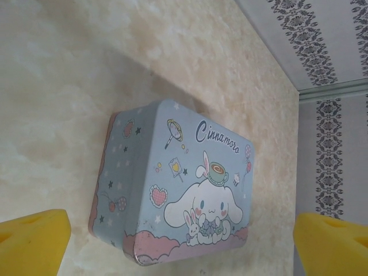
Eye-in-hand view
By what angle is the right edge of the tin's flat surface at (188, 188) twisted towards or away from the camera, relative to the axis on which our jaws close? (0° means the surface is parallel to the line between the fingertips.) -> away by 47 deg
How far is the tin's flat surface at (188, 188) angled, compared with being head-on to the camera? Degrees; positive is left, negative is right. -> -49
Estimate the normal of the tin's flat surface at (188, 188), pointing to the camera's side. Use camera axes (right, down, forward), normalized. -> (0.74, -0.04, -0.67)
